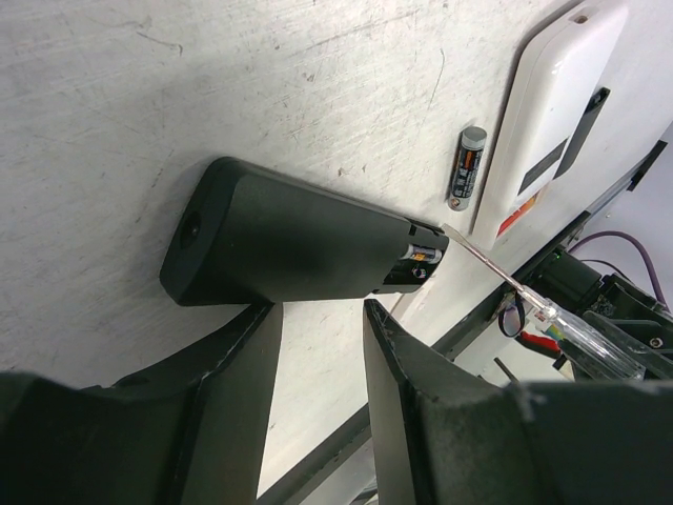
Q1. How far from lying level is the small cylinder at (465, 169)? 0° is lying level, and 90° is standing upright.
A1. 0 degrees.

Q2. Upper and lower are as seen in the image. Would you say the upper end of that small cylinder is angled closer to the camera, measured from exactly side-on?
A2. Yes.

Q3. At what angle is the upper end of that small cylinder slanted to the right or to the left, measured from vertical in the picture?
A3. 14 degrees to the right.

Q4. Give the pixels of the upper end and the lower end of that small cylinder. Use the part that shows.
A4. (476, 127) and (455, 210)

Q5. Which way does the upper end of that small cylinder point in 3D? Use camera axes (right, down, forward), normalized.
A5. (-0.06, -0.60, -0.80)

